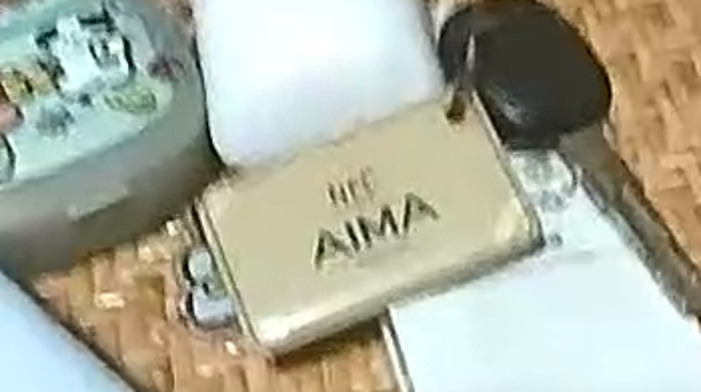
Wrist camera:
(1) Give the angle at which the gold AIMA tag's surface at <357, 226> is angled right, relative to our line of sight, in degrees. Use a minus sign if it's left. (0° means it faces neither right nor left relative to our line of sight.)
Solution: -6
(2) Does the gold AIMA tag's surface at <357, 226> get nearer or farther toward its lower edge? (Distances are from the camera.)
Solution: nearer
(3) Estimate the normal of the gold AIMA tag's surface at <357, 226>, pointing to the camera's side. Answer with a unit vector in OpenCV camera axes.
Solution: x=-0.10, y=-0.33, z=-0.94
